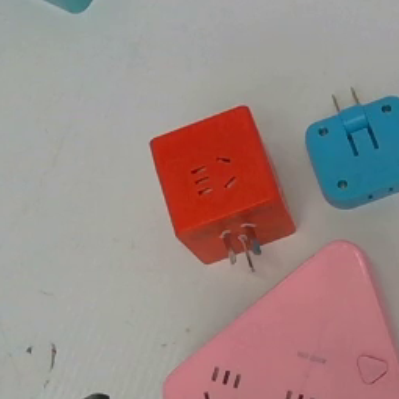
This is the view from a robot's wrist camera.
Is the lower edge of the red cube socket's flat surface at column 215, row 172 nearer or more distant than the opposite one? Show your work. Normal (right, down, forward): [-0.26, -0.37, -0.89]
Result: Nearer
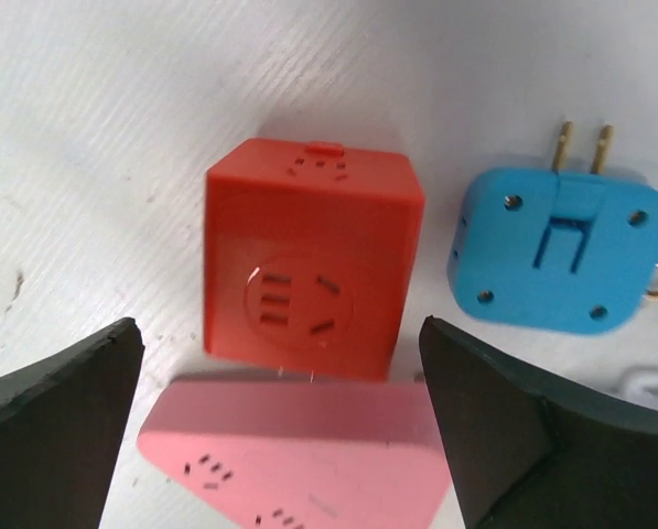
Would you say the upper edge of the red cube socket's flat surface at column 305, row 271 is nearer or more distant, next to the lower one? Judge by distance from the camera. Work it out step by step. Normal (right, down, forward): [-0.05, 0.41, -0.91]
Result: Nearer
